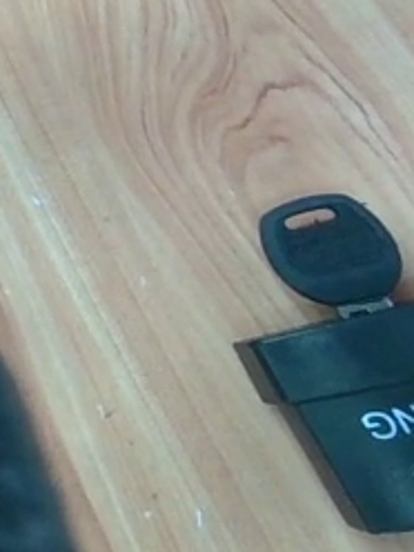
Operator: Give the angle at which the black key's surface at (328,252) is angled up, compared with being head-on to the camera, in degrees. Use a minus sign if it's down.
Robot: 11
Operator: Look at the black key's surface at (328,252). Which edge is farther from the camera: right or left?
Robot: the right edge
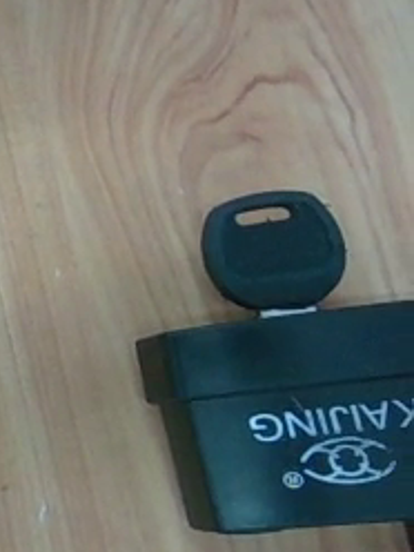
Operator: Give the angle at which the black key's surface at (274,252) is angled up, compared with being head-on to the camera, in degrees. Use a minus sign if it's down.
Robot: 17
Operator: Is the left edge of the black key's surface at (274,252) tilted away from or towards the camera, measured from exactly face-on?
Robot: towards the camera
